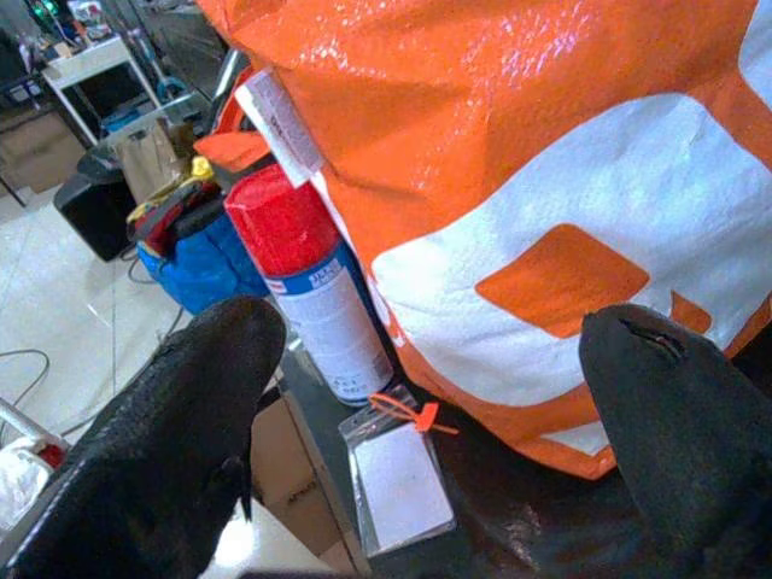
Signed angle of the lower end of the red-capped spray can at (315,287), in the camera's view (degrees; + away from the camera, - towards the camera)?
44
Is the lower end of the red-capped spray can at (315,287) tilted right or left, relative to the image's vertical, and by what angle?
right by 28°
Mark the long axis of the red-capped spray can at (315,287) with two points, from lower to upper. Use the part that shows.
(374,398) and (255,173)
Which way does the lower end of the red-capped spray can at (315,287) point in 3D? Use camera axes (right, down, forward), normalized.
[0.25, 0.66, 0.70]
